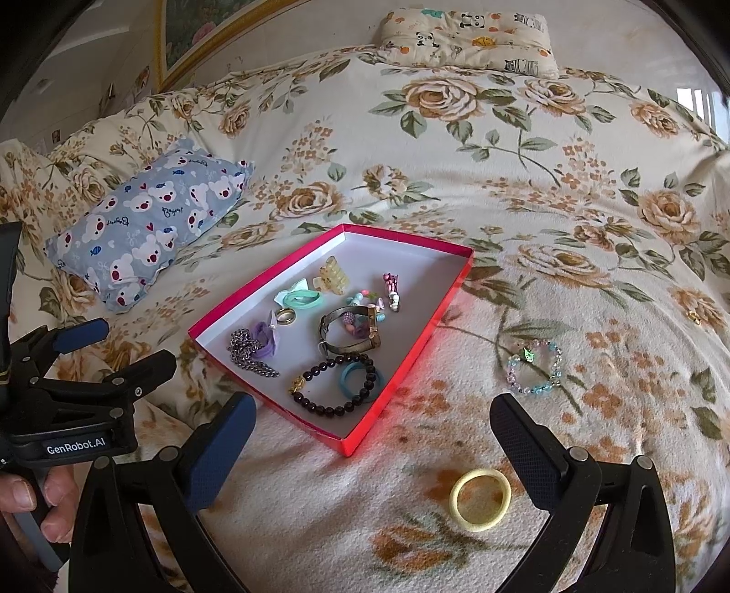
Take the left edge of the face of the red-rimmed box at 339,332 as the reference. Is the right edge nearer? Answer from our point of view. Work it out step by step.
Normal (right, down, forward): [-0.11, -0.81, -0.57]
Result: yes
